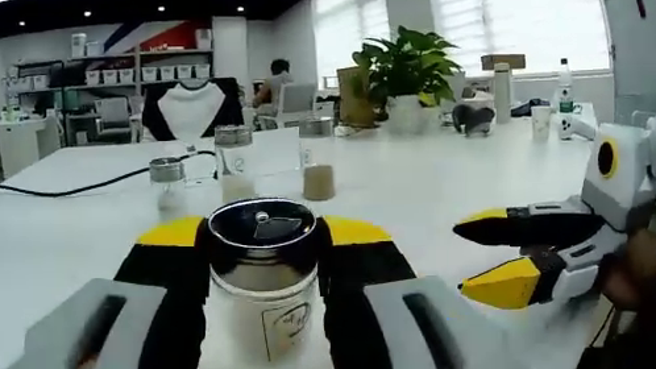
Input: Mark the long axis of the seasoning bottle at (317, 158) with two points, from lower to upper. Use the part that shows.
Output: (318, 200) and (315, 117)
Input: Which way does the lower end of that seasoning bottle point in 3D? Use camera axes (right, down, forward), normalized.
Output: [0.03, 0.94, 0.34]
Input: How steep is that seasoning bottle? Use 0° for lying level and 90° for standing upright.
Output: 90 degrees.
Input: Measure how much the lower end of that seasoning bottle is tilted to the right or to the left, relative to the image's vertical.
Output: Right by 2 degrees.
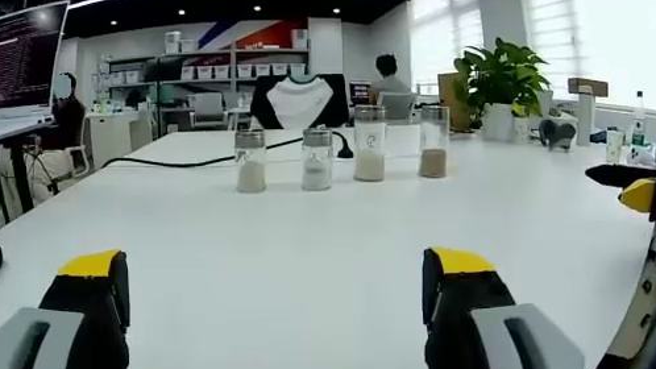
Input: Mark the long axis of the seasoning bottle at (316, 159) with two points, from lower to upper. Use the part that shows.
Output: (315, 190) and (317, 128)
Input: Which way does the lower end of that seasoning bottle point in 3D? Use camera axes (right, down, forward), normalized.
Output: [-0.04, 0.96, 0.28]
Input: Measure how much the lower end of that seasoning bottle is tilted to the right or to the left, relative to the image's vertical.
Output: Left by 2 degrees.
